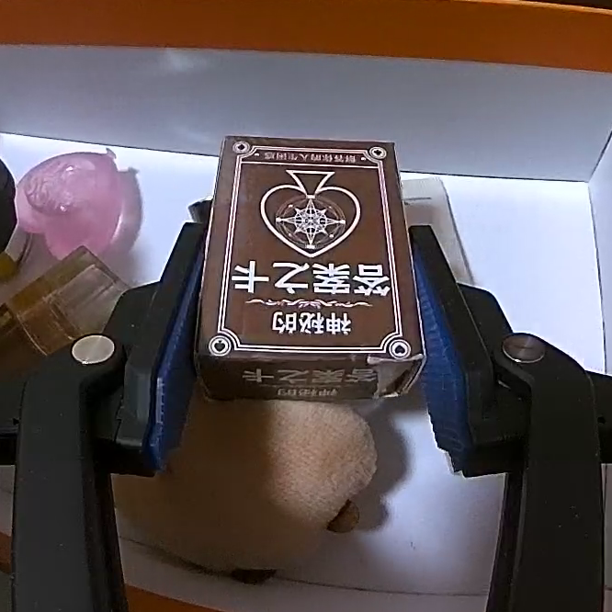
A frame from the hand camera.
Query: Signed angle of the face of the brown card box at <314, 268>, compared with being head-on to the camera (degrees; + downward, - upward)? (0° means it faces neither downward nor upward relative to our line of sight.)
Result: -31
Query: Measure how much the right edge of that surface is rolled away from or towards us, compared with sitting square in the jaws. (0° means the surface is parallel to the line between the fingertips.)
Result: 2 degrees away
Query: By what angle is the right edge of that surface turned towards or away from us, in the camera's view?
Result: 3 degrees away
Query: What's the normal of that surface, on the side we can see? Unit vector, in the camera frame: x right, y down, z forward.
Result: x=0.04, y=-0.46, z=-0.89
